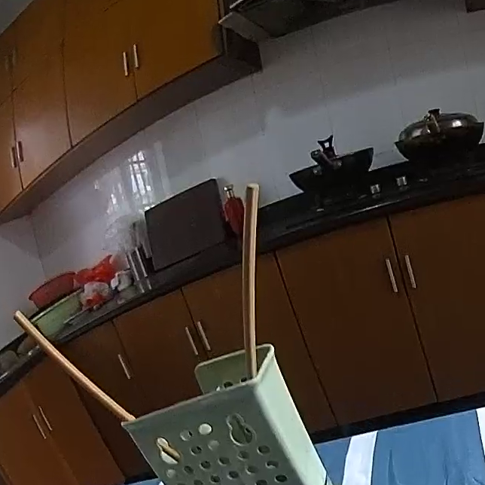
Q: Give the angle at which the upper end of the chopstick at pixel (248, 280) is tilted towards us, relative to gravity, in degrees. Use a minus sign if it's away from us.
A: 17
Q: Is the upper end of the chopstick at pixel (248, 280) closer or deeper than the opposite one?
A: Closer
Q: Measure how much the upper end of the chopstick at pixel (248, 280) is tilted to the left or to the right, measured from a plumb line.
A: 18 degrees right
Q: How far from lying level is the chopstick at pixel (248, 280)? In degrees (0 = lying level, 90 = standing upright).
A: 66 degrees
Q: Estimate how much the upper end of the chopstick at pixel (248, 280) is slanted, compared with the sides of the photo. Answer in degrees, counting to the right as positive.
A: 0
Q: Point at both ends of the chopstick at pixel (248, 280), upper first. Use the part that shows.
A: (253, 183) and (252, 378)
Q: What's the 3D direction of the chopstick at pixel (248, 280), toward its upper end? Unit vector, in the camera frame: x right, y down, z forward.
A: (-0.01, -0.95, -0.32)
